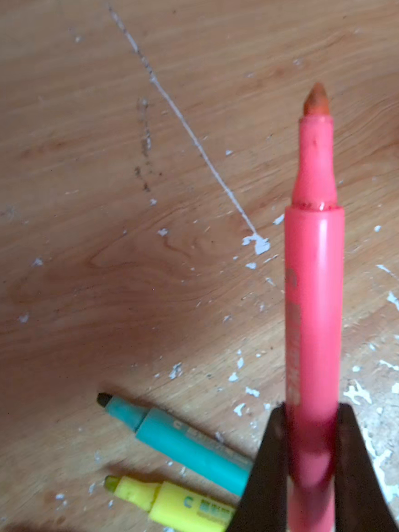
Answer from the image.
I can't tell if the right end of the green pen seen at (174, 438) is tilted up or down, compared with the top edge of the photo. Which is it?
Down
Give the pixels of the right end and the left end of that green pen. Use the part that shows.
(247, 480) and (97, 395)
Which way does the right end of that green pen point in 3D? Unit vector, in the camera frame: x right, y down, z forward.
x=0.84, y=0.51, z=-0.18
